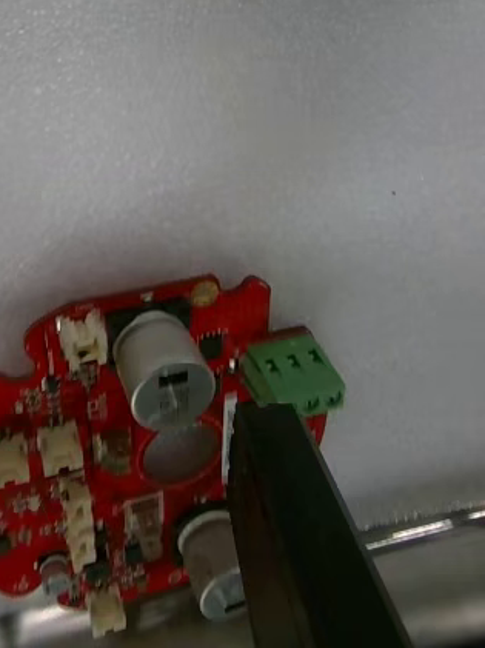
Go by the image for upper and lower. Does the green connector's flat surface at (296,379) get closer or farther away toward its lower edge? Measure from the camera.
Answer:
closer
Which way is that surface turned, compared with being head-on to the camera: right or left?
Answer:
right
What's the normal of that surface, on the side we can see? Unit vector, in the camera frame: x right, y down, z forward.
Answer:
x=0.18, y=-0.48, z=-0.86
